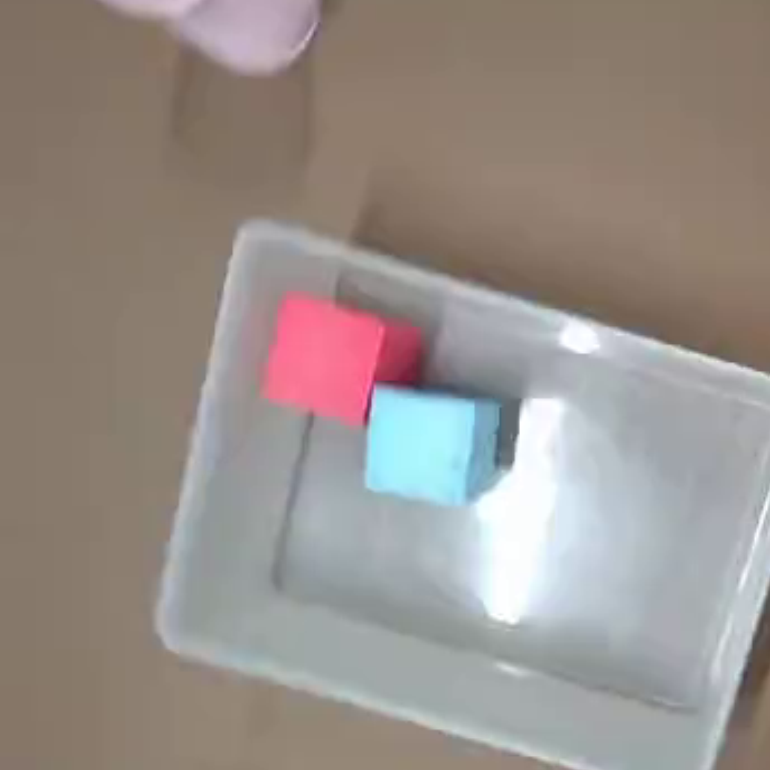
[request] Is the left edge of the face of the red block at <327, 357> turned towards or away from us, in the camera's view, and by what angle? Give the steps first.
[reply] Normal (right, down, forward): (-0.36, 0.00, -0.93)
Result: 25 degrees away
